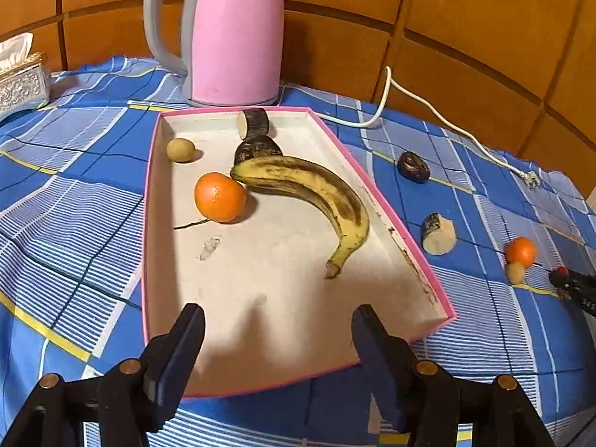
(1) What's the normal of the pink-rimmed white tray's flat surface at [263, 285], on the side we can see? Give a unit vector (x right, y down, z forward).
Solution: (0.18, -0.69, -0.70)
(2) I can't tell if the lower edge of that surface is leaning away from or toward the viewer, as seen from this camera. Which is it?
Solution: toward
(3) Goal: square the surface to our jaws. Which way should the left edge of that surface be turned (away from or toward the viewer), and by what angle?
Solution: turn it 7° away from the viewer
